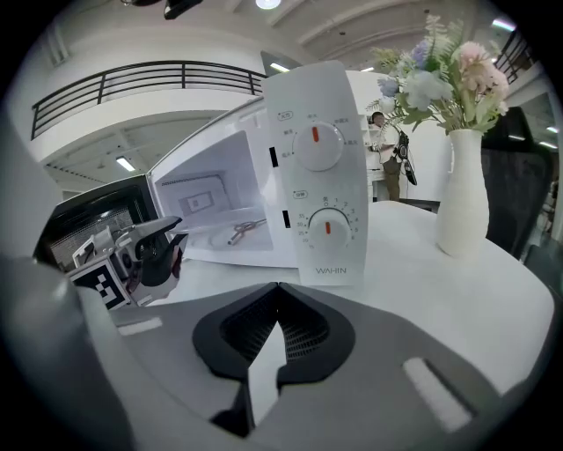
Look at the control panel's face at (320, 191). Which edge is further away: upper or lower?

lower

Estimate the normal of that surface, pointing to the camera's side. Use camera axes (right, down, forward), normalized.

[-0.28, 0.40, -0.87]

